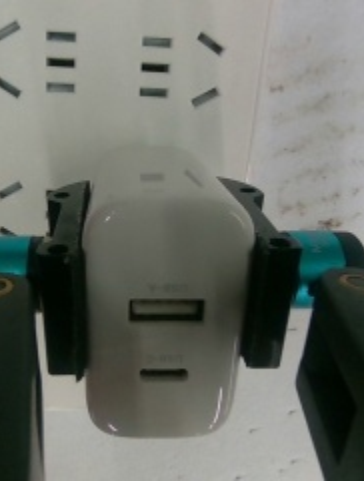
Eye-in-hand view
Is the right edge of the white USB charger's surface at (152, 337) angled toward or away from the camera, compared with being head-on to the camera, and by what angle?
6° away.
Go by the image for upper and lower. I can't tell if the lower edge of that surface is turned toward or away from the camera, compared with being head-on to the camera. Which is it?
Away.
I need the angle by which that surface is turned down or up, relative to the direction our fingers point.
1° down.
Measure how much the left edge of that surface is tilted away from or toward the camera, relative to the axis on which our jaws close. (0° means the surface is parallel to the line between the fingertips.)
0°.
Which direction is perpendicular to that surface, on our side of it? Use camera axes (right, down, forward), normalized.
(0.15, 0.32, -0.93)
